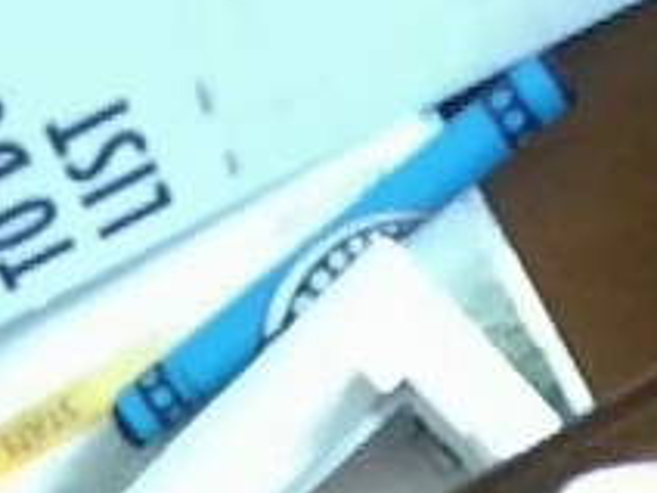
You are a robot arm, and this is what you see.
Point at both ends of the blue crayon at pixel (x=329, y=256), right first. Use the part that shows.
(x=552, y=72) and (x=119, y=432)
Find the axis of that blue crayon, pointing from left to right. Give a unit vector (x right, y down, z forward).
(0.78, -0.62, -0.04)
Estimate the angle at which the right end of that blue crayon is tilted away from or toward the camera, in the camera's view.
toward by 2°
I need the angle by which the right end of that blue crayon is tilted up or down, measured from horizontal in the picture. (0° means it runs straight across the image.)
up by 40°
